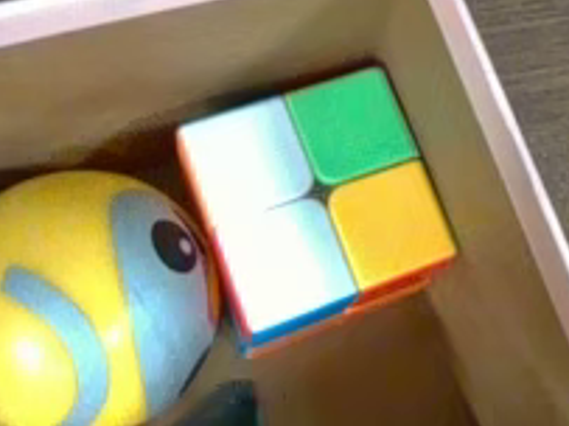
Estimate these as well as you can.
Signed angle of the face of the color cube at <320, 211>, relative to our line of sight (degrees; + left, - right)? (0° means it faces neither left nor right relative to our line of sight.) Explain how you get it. Normal (right, down, forward): x=0.03, y=-0.24, z=-0.97
Result: -4
